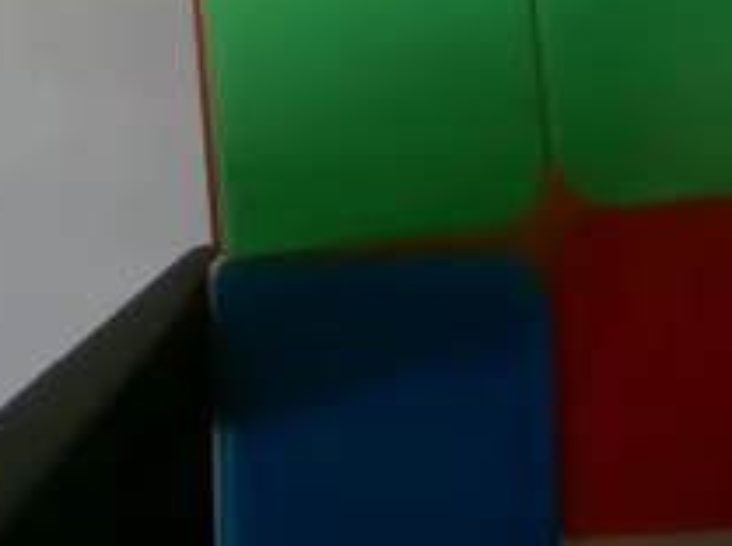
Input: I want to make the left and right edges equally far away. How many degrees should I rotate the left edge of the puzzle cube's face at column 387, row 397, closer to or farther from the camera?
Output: Turn it closer to the camera by 5°
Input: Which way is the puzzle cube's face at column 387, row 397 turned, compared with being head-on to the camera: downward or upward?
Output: Downward
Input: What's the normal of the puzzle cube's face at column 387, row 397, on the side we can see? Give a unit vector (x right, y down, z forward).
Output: [-0.11, 0.18, -0.98]
